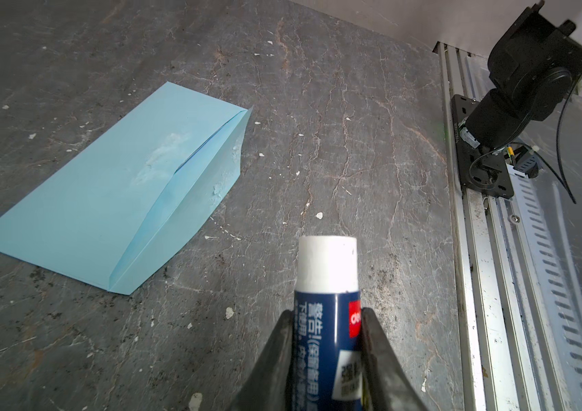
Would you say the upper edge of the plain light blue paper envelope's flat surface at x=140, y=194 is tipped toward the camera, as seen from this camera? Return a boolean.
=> False
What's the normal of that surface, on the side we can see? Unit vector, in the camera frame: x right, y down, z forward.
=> x=0.04, y=-0.51, z=-0.86
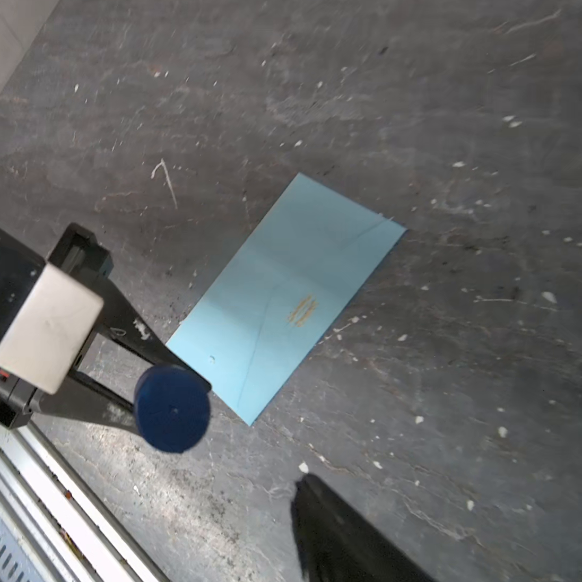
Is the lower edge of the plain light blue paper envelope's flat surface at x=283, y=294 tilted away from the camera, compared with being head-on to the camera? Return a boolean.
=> False
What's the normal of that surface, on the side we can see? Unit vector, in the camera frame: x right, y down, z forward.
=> x=0.01, y=-0.27, z=-0.96
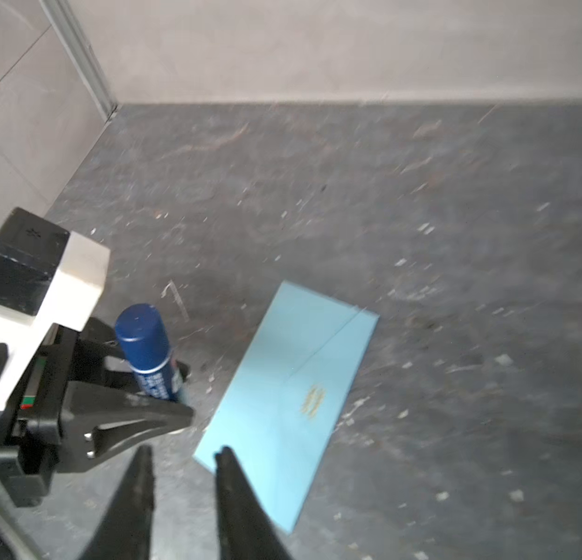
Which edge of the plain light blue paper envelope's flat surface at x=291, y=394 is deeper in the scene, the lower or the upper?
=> Upper.
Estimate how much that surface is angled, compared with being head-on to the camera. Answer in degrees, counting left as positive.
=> 2
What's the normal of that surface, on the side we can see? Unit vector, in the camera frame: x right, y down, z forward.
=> x=-0.05, y=-0.49, z=-0.87
